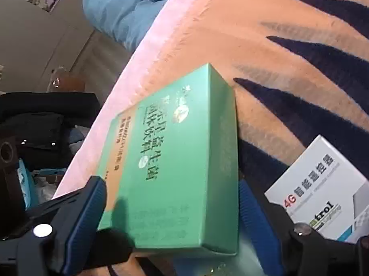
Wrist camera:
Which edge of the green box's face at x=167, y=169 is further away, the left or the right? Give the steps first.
Normal (right, down, forward): [-0.60, -0.46, -0.65]
Result: Left.
